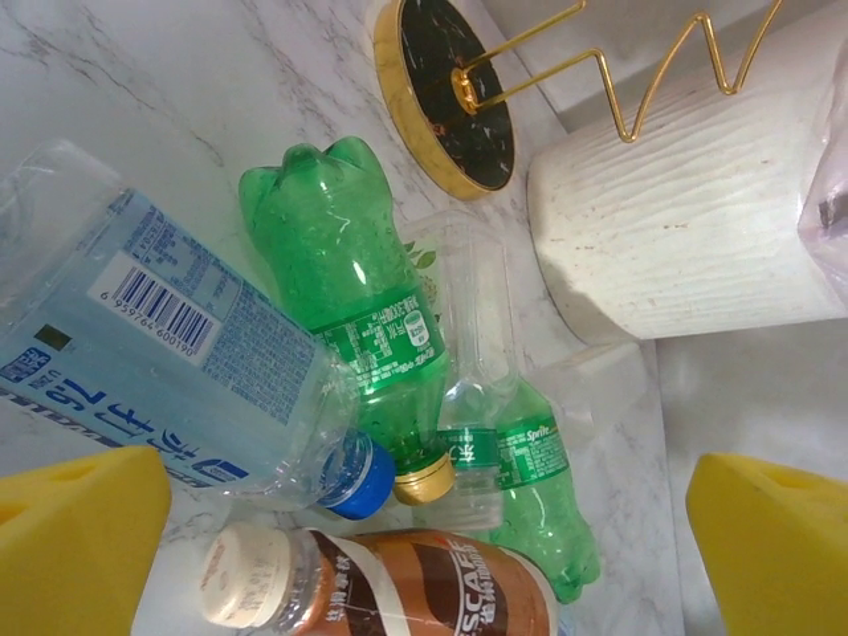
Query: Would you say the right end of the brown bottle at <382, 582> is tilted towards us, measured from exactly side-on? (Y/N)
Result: N
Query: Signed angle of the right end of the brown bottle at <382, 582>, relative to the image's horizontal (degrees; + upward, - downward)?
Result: -3
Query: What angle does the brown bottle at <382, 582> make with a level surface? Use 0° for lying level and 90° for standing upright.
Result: 15°
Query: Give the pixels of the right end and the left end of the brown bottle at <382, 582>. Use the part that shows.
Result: <557, 589> and <203, 573>
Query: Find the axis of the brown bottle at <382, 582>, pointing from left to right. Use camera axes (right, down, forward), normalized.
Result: (0.79, 0.31, 0.53)
